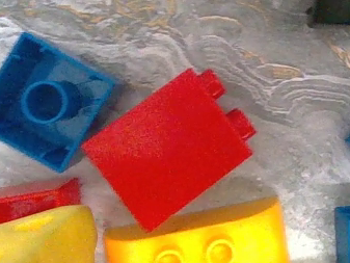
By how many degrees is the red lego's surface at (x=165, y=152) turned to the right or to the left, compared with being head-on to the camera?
6° left.
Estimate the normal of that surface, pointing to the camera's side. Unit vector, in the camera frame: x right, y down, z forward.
[-0.08, 0.10, -0.99]
